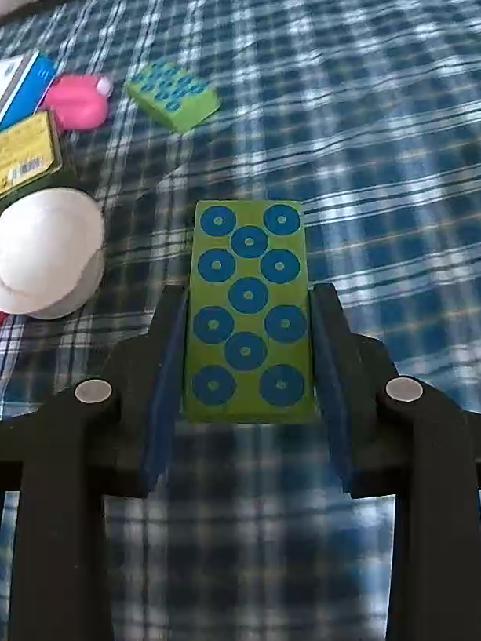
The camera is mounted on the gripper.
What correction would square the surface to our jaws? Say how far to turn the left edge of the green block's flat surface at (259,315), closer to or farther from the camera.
Turn it 3° closer to the camera
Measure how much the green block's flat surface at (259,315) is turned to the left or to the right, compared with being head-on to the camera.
2° left
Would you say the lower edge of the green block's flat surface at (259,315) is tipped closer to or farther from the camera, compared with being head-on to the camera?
Closer
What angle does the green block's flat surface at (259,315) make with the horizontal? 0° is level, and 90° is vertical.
13°
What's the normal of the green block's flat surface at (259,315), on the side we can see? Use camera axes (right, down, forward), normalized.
[-0.06, -0.33, -0.94]
